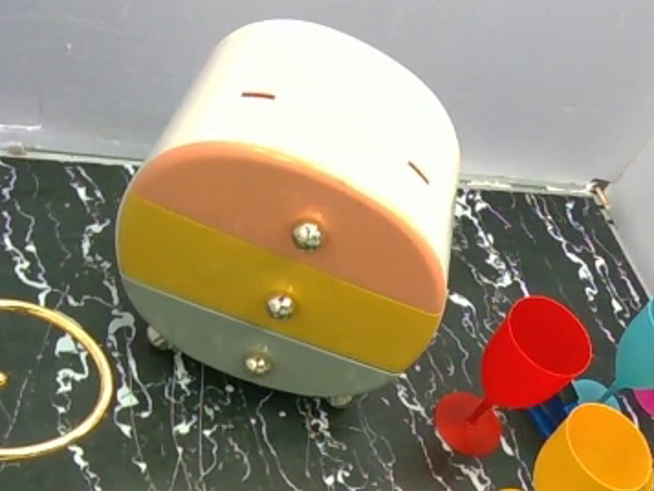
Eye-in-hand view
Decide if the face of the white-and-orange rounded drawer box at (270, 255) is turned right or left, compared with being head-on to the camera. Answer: Left
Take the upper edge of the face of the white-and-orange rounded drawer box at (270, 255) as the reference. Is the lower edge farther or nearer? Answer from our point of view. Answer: Farther
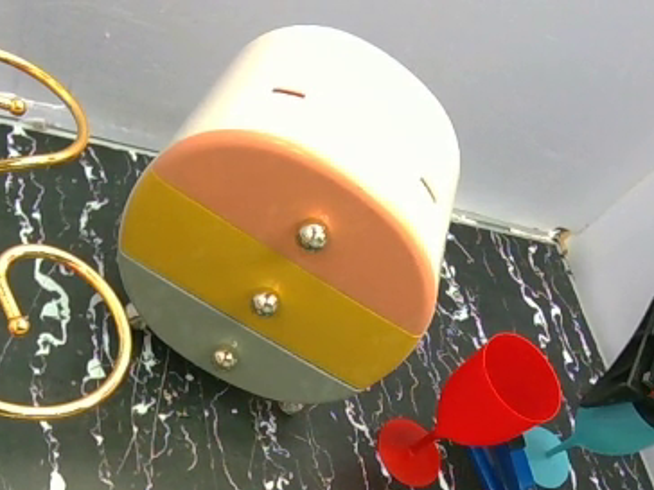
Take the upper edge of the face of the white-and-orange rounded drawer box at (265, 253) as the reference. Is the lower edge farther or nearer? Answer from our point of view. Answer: Farther
